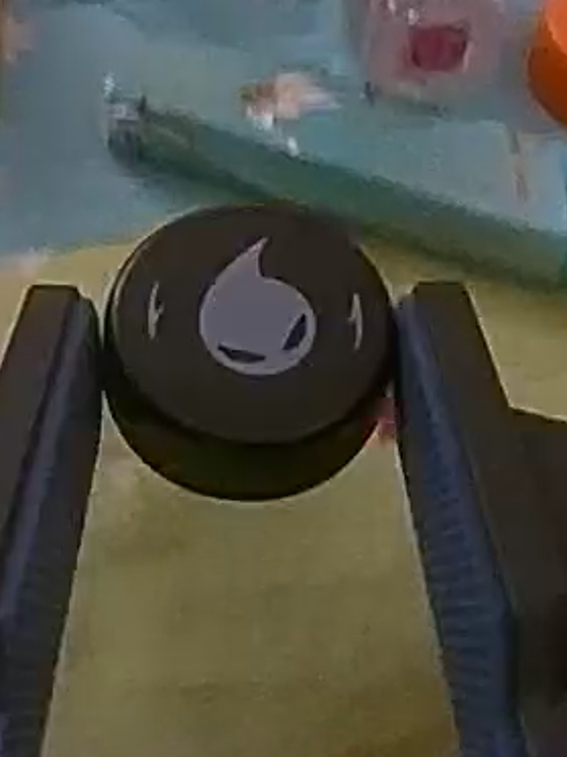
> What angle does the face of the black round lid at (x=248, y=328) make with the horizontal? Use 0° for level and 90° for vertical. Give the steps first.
Normal (right, down, forward): x=0.04, y=-0.47, z=-0.88
Up: x=0.08, y=-0.49, z=-0.87
Result: 2 deg
